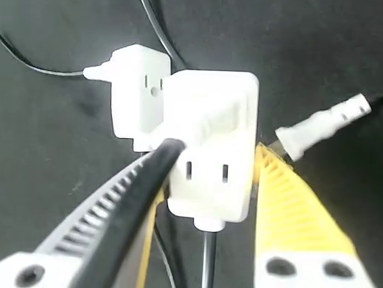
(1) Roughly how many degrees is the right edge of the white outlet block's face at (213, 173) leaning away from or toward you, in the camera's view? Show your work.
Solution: Normal (right, down, forward): x=-0.13, y=0.18, z=-0.97
Result: toward by 4 deg
